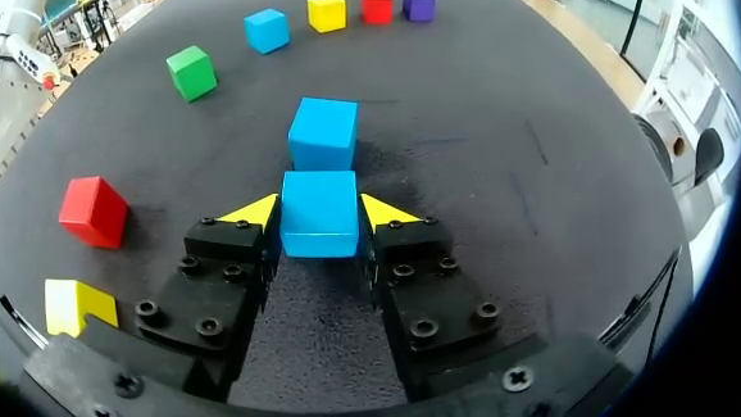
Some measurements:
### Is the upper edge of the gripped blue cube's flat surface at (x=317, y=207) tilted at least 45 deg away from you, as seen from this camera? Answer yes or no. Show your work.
Normal (right, down, forward): [0.11, -0.49, -0.86]
Result: No.

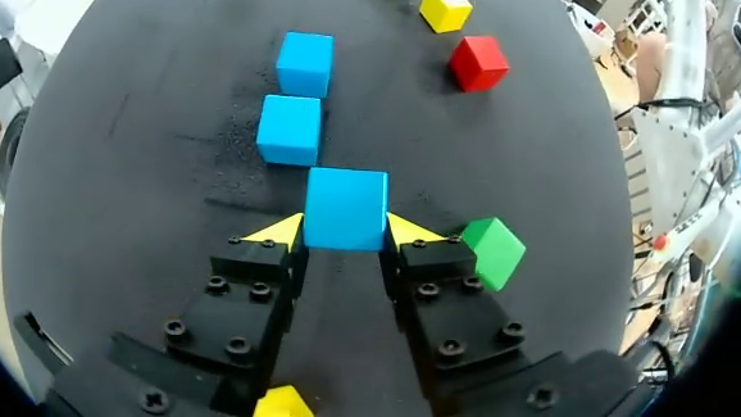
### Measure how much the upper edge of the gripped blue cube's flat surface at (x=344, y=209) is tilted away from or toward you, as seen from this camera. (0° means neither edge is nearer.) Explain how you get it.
Normal (right, down, forward): [0.08, -0.17, -0.98]
Result: Away from me by 9 deg.

